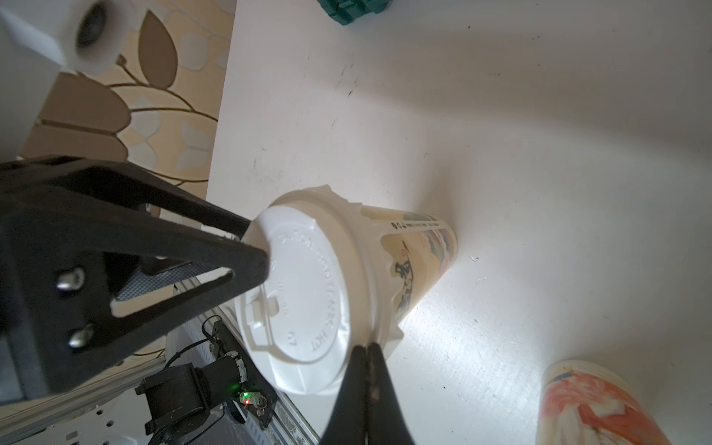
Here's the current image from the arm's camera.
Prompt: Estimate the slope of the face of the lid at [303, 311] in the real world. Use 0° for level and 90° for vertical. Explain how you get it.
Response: Normal (right, down, forward): x=-0.51, y=0.04, z=-0.86
Up: x=-0.58, y=0.04, z=-0.81
Result: 4°

